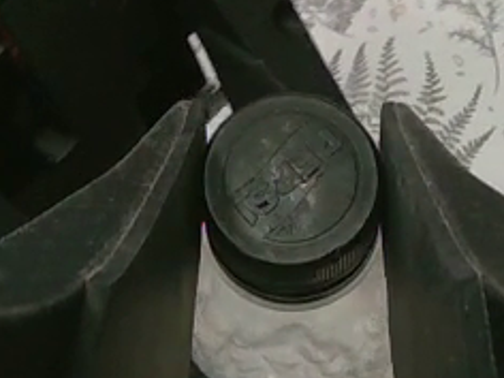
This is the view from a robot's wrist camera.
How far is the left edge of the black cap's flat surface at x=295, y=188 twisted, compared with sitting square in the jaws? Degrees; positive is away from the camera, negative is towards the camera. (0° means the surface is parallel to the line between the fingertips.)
3
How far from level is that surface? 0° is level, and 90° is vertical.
29°.
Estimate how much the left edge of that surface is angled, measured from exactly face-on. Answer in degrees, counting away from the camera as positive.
4
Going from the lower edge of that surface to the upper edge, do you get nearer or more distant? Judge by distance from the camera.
More distant.
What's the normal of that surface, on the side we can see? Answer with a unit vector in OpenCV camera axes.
[-0.11, -0.22, -0.97]
